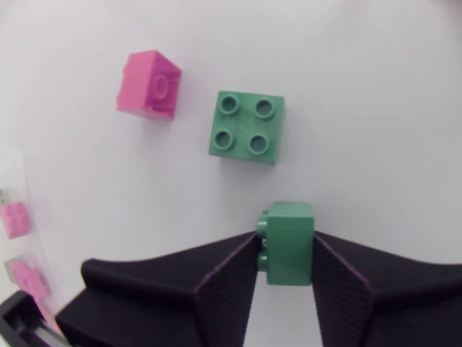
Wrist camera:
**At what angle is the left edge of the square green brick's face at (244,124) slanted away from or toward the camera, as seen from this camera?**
away by 11°

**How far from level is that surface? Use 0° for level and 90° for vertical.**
2°

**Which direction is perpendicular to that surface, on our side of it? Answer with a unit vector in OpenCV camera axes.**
[-0.25, 0.07, -0.97]

